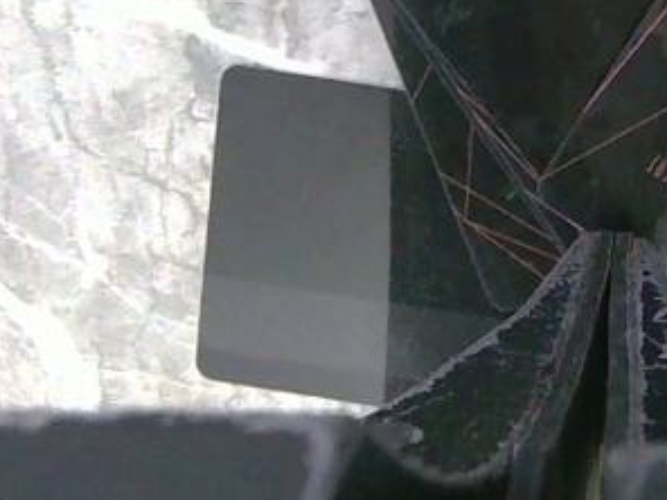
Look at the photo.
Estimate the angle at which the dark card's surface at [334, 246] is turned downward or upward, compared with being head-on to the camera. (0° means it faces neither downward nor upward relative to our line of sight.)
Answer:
14° down
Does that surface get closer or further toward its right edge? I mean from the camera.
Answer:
closer
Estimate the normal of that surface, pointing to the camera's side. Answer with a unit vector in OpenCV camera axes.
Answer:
(-0.36, 0.23, -0.91)
